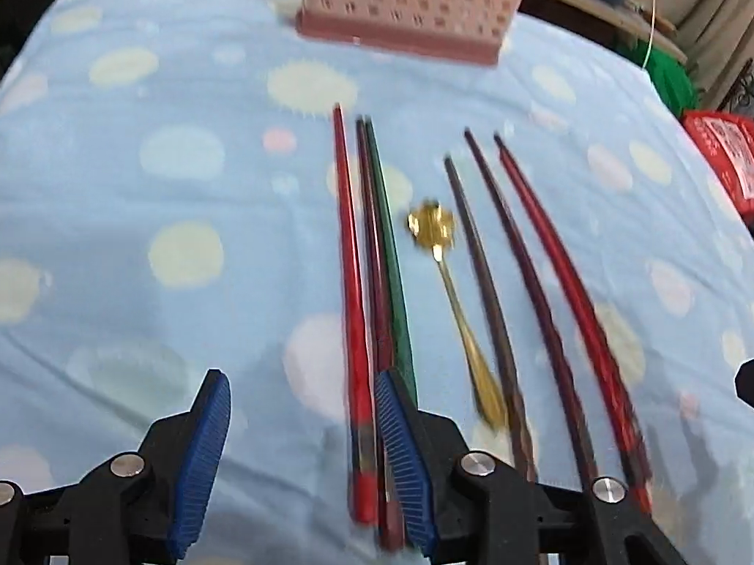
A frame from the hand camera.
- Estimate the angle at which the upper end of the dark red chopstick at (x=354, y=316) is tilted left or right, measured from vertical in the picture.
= left by 4 degrees
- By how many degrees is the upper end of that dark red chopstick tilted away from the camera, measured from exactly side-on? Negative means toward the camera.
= 36
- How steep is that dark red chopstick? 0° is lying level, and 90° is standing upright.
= 0 degrees
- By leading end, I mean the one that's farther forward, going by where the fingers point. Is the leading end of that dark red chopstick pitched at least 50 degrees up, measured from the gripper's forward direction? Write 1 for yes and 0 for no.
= 0
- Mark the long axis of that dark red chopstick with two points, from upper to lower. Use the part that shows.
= (x=335, y=105) and (x=366, y=525)
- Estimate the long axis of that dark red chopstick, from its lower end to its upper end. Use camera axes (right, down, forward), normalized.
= [-0.10, -0.84, 0.53]
